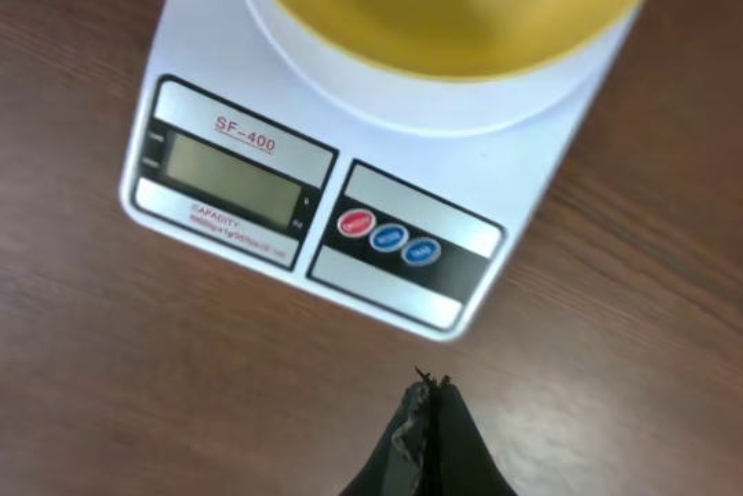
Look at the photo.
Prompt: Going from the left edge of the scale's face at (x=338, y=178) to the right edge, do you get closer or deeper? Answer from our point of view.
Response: Closer

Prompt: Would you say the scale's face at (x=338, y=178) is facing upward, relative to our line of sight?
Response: No

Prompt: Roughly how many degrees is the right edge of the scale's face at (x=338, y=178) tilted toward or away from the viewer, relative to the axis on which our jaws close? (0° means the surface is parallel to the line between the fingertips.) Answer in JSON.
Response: {"direction": "away", "degrees": 2}

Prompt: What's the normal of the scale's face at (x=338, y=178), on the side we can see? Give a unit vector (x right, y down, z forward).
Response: x=-0.11, y=0.35, z=-0.93

